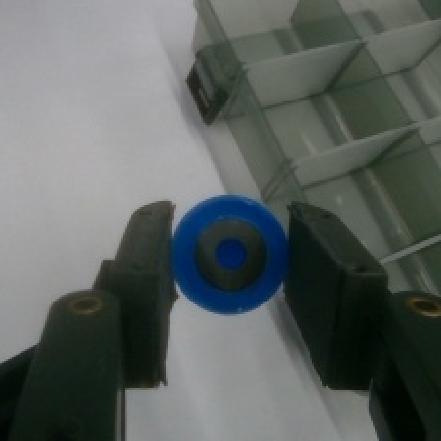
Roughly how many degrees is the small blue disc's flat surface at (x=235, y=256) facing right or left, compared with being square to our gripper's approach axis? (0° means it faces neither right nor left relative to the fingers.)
0 degrees
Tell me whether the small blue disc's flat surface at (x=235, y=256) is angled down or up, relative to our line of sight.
down
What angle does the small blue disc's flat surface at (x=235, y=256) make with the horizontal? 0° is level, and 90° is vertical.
25 degrees
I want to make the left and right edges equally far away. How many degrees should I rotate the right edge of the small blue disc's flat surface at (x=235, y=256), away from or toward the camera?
turn it 6 degrees toward the camera
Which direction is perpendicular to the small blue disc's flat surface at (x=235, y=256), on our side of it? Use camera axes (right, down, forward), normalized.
[0.07, 0.08, -0.99]
